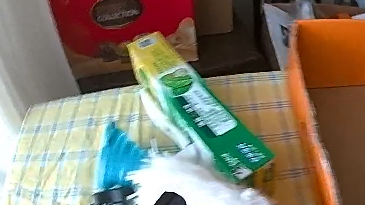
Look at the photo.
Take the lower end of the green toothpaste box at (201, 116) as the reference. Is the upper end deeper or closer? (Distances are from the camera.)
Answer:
deeper
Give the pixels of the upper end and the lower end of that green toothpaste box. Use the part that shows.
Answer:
(134, 39) and (274, 189)
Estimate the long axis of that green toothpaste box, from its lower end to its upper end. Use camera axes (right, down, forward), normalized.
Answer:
x=-0.49, y=-0.54, z=0.68
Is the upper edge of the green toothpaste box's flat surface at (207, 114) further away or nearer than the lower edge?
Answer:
further away
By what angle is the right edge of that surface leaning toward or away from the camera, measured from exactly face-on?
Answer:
toward the camera by 8 degrees
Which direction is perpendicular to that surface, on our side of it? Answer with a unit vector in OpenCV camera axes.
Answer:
x=-0.16, y=-0.70, z=-0.70
